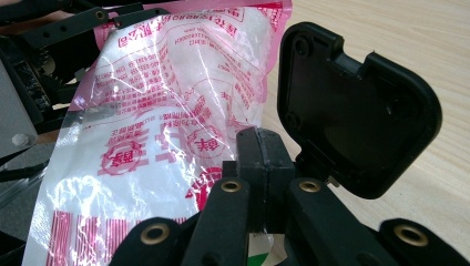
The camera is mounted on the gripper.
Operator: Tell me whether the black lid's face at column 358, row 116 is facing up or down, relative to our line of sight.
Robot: down
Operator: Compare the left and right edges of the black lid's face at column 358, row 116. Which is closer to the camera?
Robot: the right edge
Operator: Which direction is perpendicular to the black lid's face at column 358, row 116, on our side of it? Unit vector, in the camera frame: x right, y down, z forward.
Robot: (-0.85, 0.46, -0.26)
